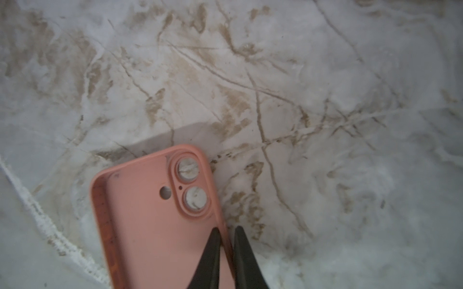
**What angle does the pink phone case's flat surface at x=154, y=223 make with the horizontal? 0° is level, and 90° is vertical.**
2 degrees

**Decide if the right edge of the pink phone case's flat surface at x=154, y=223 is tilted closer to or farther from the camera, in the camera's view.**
closer

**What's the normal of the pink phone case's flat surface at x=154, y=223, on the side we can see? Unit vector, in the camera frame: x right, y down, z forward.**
[-0.09, 0.00, -1.00]

